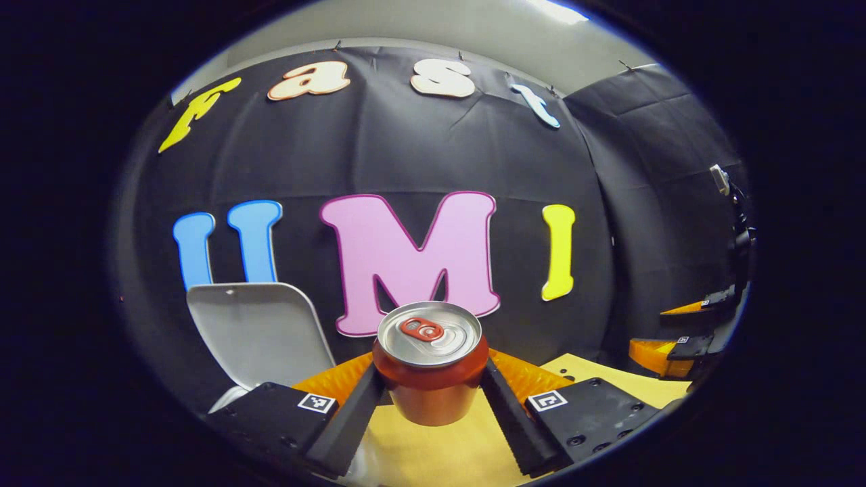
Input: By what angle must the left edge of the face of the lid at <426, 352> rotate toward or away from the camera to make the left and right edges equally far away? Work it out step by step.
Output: Normal (right, down, forward): [-0.02, -0.86, -0.50]
Result: turn it toward the camera by 3°
